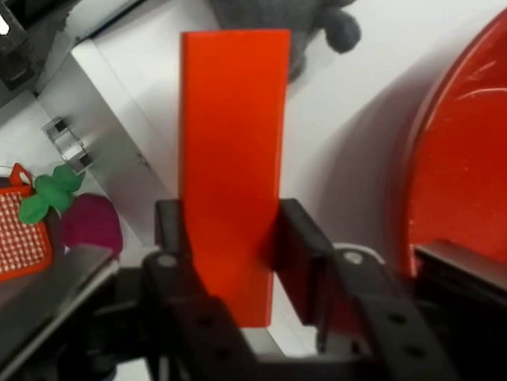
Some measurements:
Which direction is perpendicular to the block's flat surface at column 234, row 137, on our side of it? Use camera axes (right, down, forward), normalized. x=0.23, y=0.30, z=-0.93
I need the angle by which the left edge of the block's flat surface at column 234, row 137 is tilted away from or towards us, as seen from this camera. towards us by 12°
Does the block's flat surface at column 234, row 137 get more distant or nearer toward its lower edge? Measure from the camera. more distant
